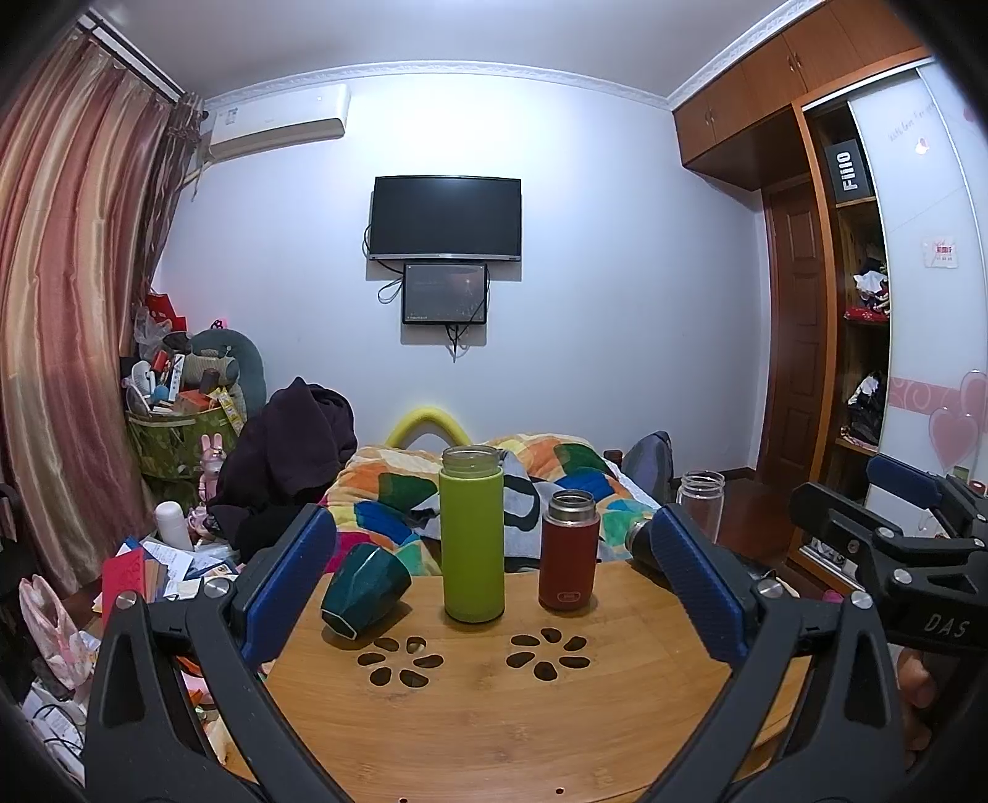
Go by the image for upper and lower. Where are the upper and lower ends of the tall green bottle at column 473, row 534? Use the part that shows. column 471, row 445 and column 476, row 623
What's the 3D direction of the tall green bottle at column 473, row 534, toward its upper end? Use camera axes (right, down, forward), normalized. [-0.01, -1.00, -0.09]
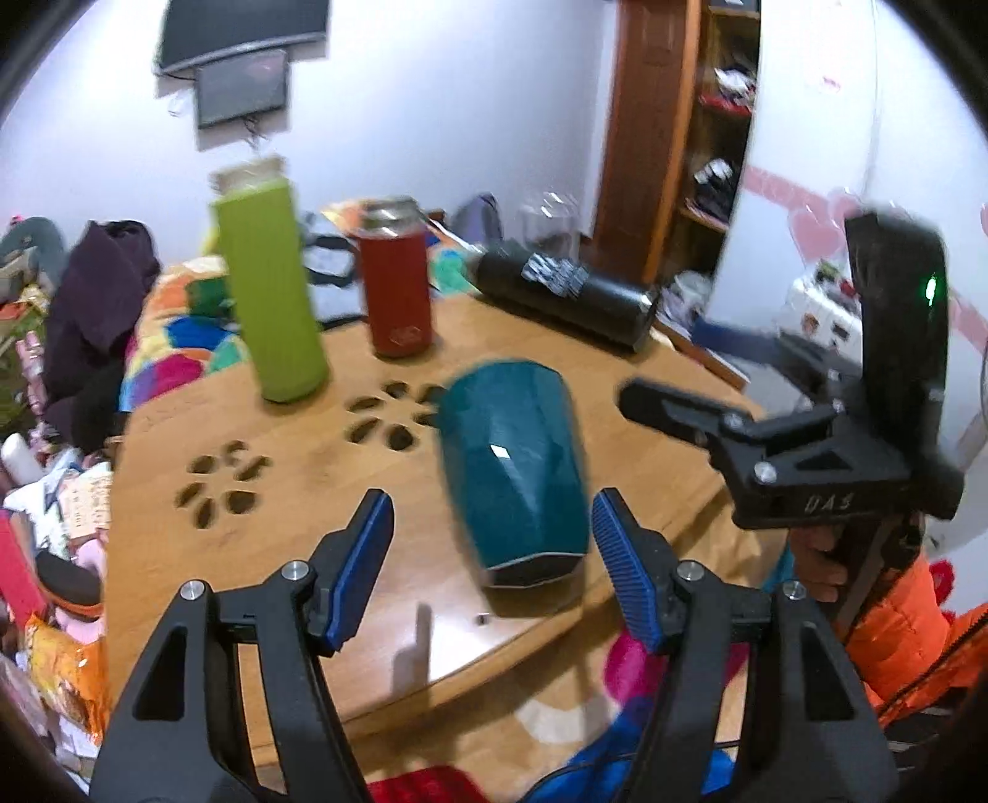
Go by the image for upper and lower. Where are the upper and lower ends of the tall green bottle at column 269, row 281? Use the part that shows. column 250, row 162 and column 301, row 397
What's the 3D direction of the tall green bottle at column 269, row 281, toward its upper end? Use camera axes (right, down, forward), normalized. [0.01, -0.79, -0.61]
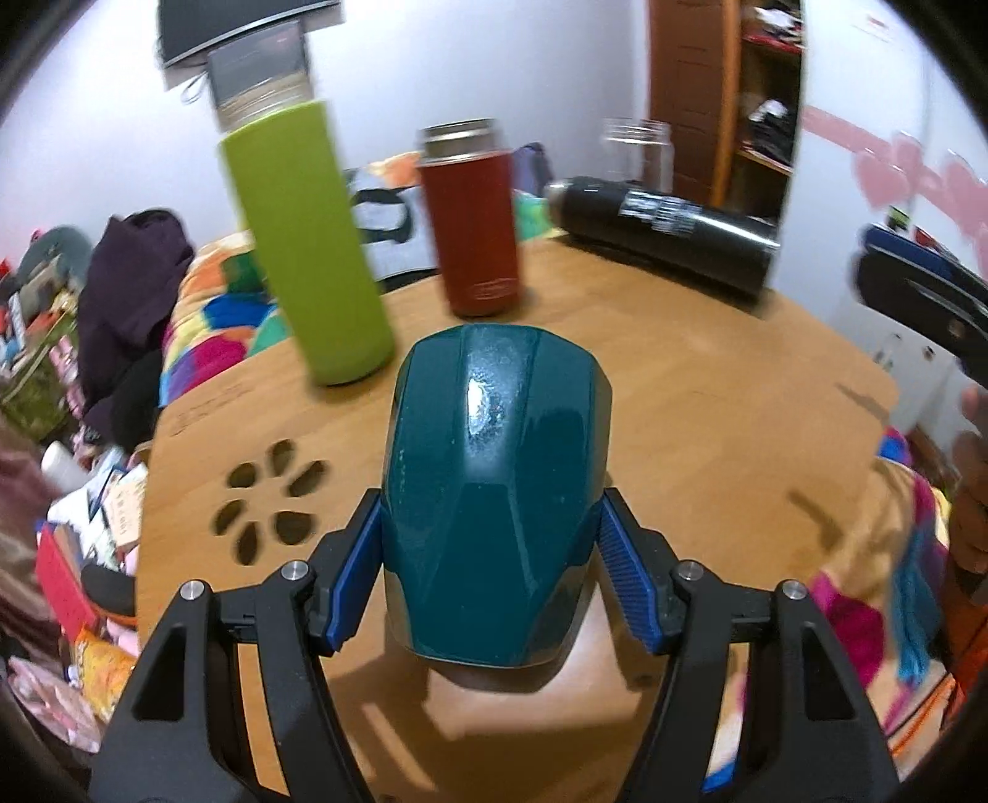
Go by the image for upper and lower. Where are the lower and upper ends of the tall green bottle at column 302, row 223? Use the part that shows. column 360, row 377 and column 263, row 69
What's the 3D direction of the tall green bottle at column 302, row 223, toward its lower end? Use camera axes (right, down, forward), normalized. [0.11, 0.71, 0.70]
